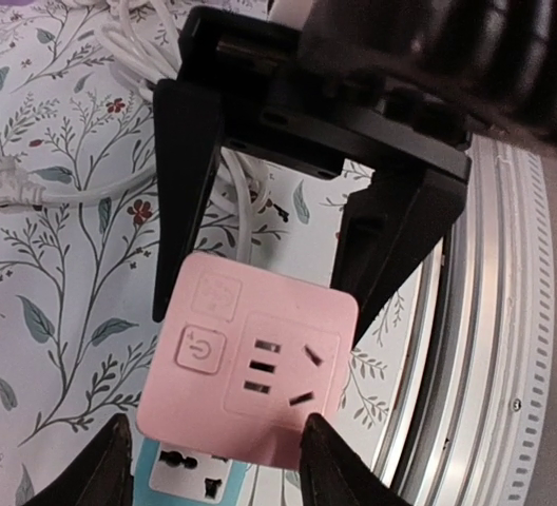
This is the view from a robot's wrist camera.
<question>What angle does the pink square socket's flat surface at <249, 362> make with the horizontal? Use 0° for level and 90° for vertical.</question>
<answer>2 degrees.</answer>
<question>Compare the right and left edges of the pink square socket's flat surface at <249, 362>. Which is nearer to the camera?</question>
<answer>The left edge.</answer>
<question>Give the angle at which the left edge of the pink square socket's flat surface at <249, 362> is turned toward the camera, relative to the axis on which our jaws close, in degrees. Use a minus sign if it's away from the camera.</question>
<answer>5</answer>
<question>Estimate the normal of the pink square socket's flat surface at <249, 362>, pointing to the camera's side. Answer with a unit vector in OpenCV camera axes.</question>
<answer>(0.26, -0.29, -0.92)</answer>
